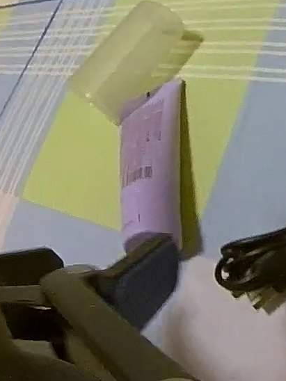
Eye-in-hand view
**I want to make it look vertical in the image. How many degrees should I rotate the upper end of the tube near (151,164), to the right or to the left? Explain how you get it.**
Ends: upper (155,77); lower (150,251)
Result: Turn it to the left by 2°.

